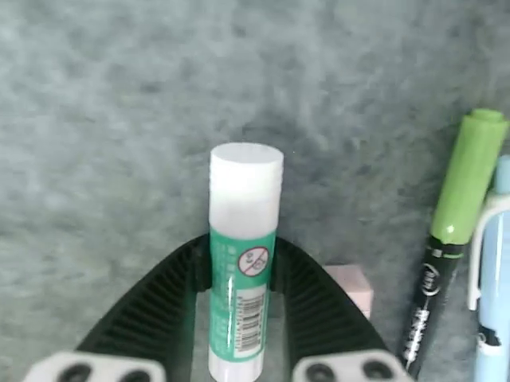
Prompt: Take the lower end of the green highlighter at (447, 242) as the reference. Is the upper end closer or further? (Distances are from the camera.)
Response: Closer.

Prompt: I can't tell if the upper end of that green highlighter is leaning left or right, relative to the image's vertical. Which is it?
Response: Right.

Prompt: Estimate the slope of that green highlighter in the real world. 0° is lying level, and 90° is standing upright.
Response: 3°.

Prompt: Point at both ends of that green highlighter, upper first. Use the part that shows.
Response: (489, 109) and (406, 373)

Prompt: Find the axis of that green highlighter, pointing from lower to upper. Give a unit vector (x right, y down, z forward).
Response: [0.07, -0.92, -0.38]

